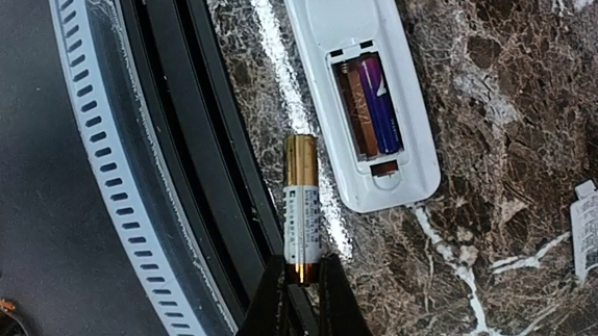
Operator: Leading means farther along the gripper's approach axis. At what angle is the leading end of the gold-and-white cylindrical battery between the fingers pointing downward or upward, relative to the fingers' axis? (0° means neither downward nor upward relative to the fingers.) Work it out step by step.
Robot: Ends: upper (302, 134); lower (304, 285)
Axis, lower to upper (right, down, forward): x=-0.01, y=-0.98, z=0.19
Fingers: x=0.01, y=-0.62, z=0.78
Result: 41 degrees upward
